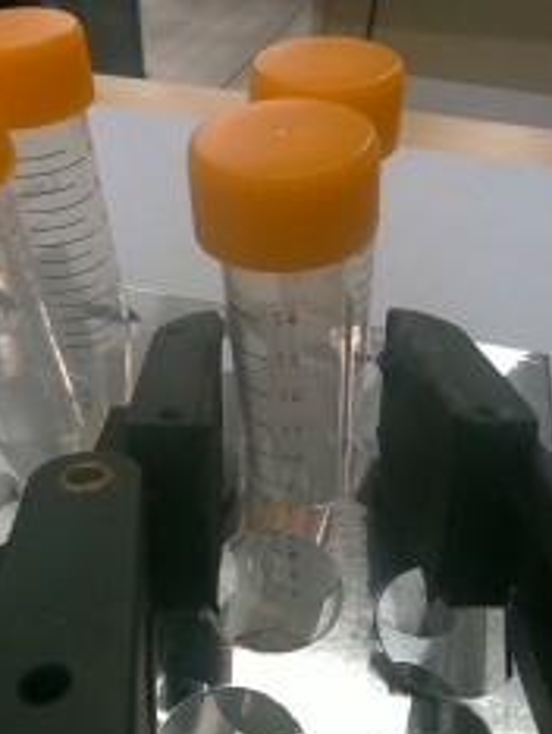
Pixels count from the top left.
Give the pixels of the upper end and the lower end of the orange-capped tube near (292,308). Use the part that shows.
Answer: (283,103) and (301,503)
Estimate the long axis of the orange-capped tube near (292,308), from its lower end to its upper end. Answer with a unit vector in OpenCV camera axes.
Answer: [-0.05, -0.70, -0.71]
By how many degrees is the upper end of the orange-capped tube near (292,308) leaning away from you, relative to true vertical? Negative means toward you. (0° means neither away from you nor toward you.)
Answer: -4
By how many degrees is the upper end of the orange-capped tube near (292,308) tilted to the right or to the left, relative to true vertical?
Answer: left by 5 deg
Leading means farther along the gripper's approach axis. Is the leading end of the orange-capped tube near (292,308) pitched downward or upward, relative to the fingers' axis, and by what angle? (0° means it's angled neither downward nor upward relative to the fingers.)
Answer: down by 62 deg
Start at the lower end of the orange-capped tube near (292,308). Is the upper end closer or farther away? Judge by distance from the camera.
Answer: closer
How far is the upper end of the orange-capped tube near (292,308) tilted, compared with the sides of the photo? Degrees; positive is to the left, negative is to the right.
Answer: 3
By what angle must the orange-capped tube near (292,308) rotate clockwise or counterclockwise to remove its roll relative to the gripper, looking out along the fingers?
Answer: turn it CW by 6 deg
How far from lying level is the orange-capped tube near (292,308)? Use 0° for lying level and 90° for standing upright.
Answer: 84 deg
